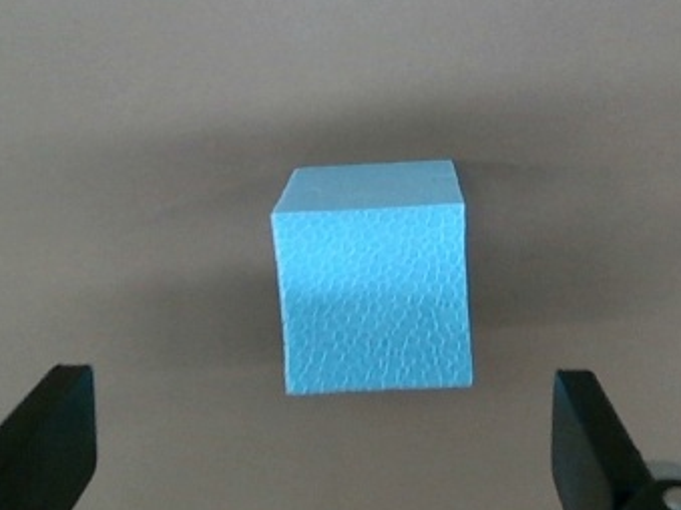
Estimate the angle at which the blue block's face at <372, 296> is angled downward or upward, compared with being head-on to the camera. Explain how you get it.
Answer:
Normal (right, down, forward): x=-0.06, y=0.32, z=-0.94
Result: 22° down
